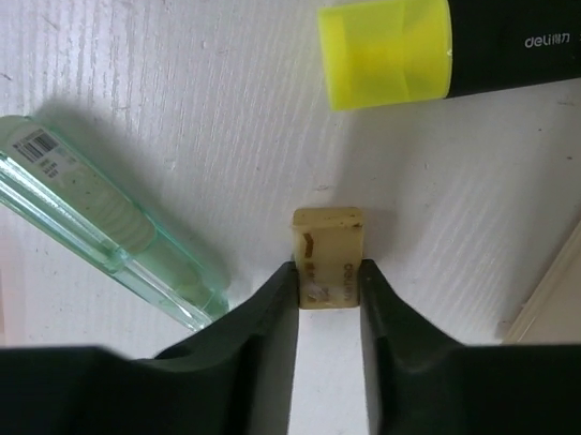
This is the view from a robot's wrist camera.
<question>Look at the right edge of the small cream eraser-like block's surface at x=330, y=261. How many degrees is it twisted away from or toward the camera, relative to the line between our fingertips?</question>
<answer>away by 5 deg</answer>
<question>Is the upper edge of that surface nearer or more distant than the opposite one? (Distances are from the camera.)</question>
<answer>nearer</answer>
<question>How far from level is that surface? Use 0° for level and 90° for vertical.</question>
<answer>2 deg</answer>
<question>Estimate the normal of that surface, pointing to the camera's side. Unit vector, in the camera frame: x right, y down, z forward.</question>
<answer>[-0.02, 0.49, -0.87]</answer>
